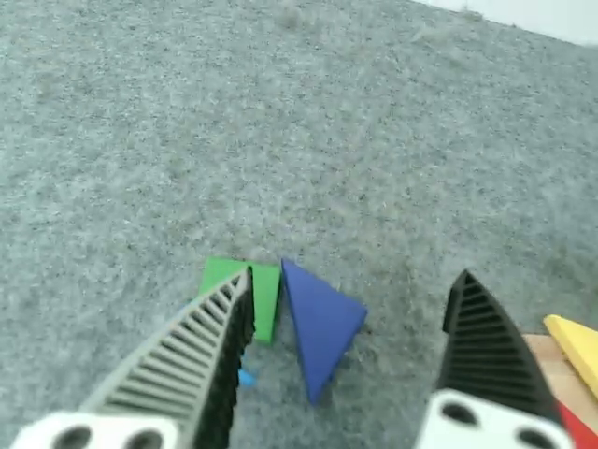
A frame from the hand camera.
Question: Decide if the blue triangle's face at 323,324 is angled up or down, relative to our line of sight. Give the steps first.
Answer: Normal (right, down, forward): (0.11, -0.48, -0.87)
Result: up

